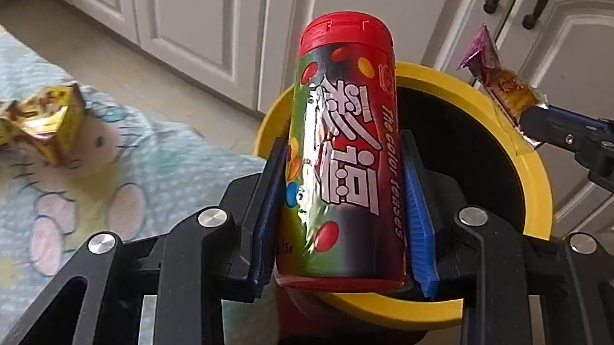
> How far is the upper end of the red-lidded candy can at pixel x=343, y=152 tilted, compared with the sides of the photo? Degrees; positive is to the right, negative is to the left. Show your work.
Ends: upper x=345, y=11; lower x=340, y=291
Result: 1
